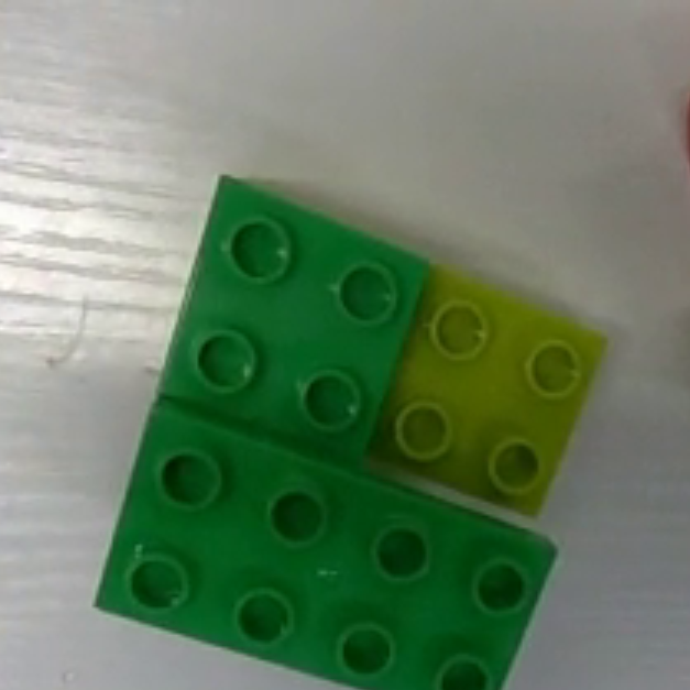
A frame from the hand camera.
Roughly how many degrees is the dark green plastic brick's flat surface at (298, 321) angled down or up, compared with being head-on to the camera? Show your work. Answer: Normal (right, down, forward): [0.11, 0.00, -0.99]
Result: 1° up.
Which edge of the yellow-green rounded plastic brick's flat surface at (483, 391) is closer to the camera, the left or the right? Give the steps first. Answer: Normal (right, down, forward): [0.14, 0.09, -0.99]
Result: Left.
